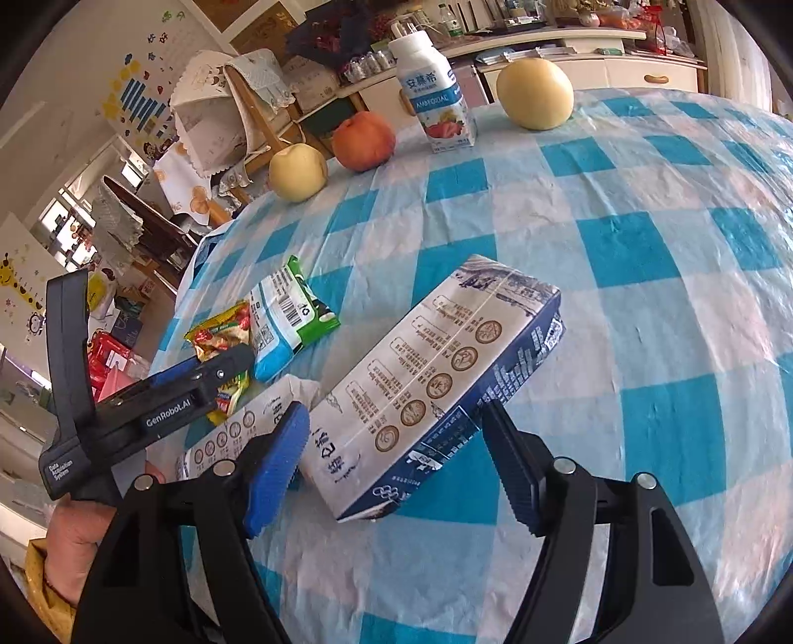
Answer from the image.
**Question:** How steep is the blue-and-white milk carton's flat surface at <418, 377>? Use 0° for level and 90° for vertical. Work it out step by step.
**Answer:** Normal (right, down, forward): x=-0.46, y=-0.58, z=-0.67
Up: x=-0.43, y=-0.52, z=-0.74
Result: 5°

